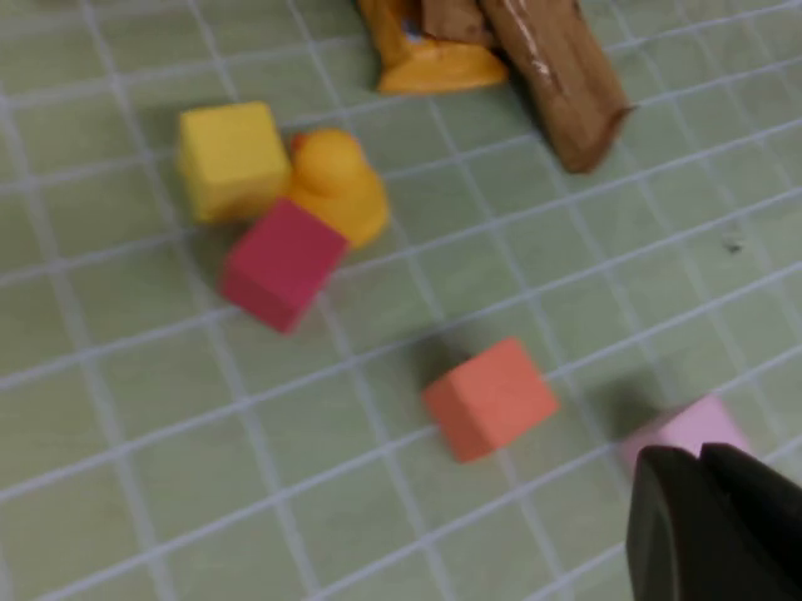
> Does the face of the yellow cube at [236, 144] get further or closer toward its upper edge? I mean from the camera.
further
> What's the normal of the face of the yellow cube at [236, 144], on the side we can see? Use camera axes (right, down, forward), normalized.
(0.29, -0.39, -0.88)
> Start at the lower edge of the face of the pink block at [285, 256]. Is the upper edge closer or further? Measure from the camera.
further
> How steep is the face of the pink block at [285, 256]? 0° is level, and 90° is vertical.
2°
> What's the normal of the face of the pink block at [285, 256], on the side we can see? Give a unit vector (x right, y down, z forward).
(0.31, -0.35, -0.88)
